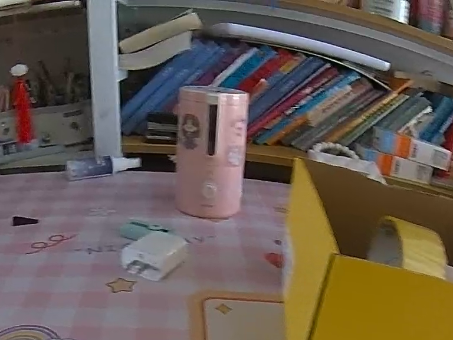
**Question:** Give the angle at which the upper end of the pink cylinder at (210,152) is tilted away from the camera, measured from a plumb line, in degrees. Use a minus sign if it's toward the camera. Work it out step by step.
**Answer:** Ends: upper (212,86); lower (206,218)
Axis, lower to upper (right, down, forward): x=0.08, y=-0.96, z=-0.28
Up: x=0.09, y=-0.96, z=-0.28
Result: 0

